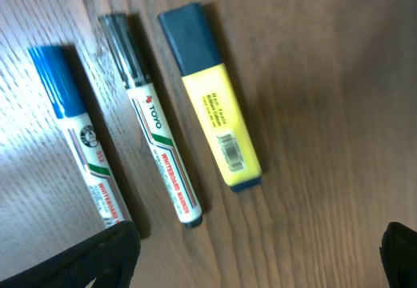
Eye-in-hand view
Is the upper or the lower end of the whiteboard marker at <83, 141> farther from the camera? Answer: The lower end
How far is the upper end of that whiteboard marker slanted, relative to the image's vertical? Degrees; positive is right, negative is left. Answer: -24
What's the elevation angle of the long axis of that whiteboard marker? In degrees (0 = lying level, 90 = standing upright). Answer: 2°
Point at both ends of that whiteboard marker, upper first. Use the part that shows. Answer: <41, 46> and <119, 224>
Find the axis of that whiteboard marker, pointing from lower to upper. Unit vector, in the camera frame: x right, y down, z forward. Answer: (-0.25, -0.93, -0.28)
